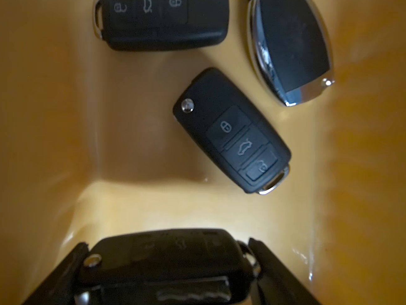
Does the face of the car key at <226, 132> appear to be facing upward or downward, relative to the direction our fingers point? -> upward
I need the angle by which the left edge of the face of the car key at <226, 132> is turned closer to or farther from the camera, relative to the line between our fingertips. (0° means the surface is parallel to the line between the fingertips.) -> farther from the camera by 2 degrees
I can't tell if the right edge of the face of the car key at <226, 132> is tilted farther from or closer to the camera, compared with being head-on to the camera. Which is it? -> farther from the camera
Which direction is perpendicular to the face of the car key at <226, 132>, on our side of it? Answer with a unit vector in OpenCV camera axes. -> (0.14, 0.19, -0.97)
